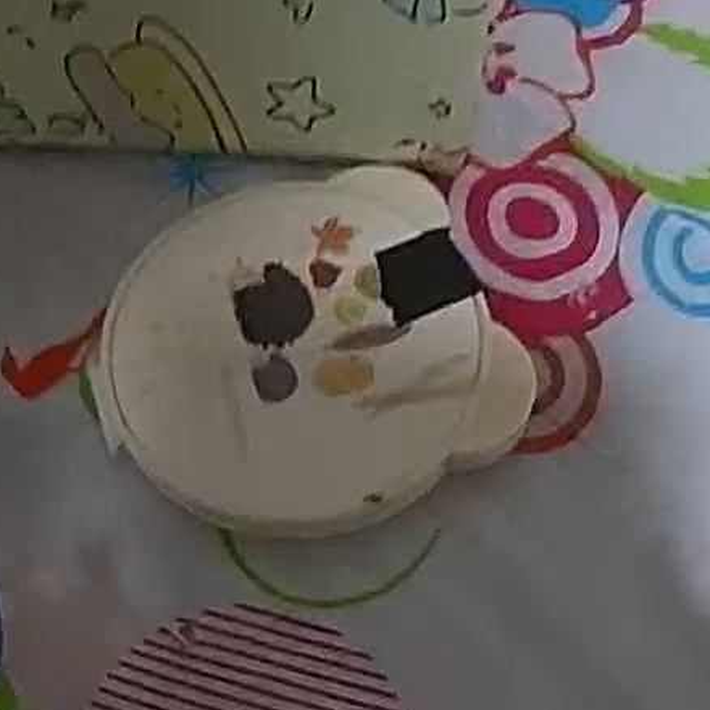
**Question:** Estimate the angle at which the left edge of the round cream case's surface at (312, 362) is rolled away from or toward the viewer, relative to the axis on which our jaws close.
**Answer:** Away by 1°

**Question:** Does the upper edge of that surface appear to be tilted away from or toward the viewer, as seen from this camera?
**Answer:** Away

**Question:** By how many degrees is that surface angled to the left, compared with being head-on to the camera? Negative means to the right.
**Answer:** 4

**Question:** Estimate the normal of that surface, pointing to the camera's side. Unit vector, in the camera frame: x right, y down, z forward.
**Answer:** (-0.03, -0.50, -0.87)

